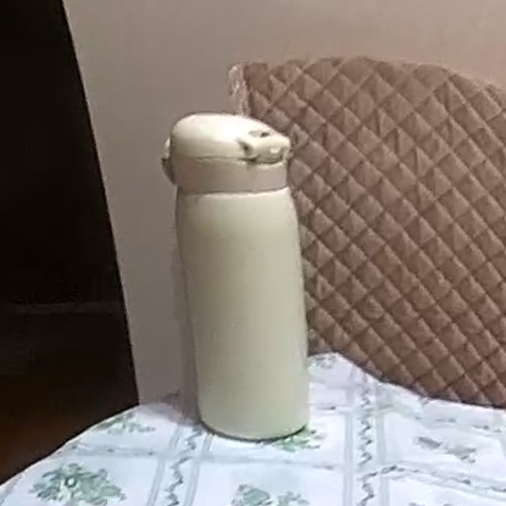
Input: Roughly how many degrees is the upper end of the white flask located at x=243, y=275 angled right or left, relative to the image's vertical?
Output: left by 8°
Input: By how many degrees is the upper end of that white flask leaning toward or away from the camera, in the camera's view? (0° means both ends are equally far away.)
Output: toward by 15°
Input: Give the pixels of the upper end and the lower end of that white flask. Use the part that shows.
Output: x=214, y=114 and x=262, y=439
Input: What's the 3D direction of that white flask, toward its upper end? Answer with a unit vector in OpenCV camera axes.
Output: (-0.08, -0.97, -0.23)
